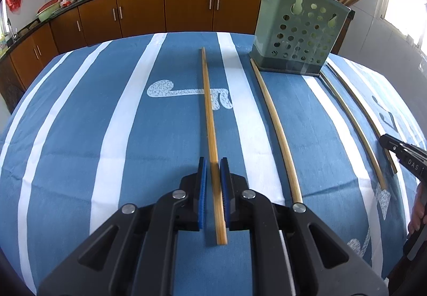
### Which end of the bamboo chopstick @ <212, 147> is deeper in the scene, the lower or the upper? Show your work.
Ends: upper <203, 47>; lower <222, 245>
Axis, lower to upper (right, down, forward): x=-0.09, y=-0.86, z=0.51
Result: Upper.

